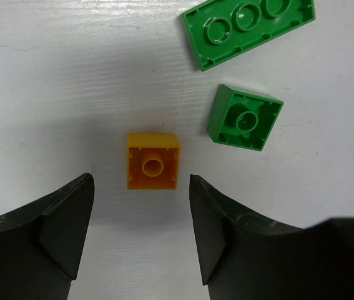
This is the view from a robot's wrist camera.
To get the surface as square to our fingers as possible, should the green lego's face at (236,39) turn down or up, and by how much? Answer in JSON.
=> {"turn": "down", "degrees": 23}
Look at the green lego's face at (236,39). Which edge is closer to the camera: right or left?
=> left
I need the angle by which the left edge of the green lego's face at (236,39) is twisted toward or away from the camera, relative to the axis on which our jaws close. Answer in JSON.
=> {"direction": "toward", "degrees": 2}
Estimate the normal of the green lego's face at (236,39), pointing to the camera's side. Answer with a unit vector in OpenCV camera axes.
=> (0.12, 0.46, -0.88)
